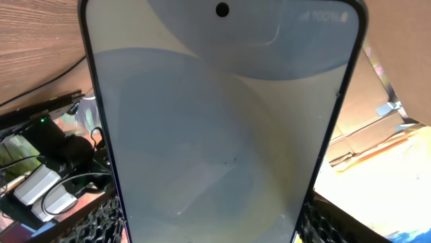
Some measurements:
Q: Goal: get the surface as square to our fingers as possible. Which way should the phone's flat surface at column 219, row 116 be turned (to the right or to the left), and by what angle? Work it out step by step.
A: Normal (right, down, forward): x=-0.02, y=0.43, z=-0.90
Fingers: x=0.01, y=-0.44, z=0.90
Result: turn it to the right by 1 degree
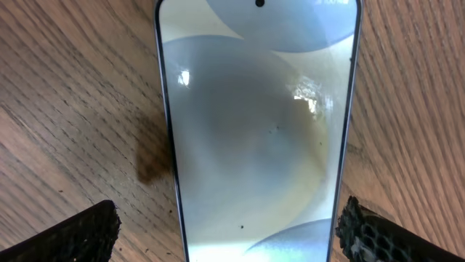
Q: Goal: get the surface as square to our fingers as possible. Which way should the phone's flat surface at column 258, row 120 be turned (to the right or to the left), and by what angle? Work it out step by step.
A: Normal (right, down, forward): x=0.05, y=0.32, z=-0.95
Fingers: x=0.01, y=-0.44, z=0.90
Result: turn it to the left by 3 degrees
